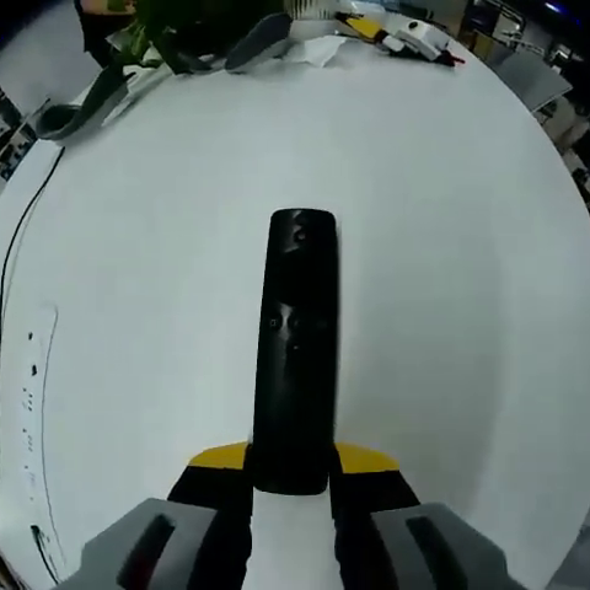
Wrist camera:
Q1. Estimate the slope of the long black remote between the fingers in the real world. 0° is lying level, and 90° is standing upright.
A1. 2°

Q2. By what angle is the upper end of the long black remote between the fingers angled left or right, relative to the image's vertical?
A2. 3° right

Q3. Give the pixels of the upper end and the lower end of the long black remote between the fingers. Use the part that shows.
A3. (303, 209) and (289, 494)

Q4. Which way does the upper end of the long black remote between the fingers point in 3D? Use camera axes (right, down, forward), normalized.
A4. [0.05, -0.96, 0.28]

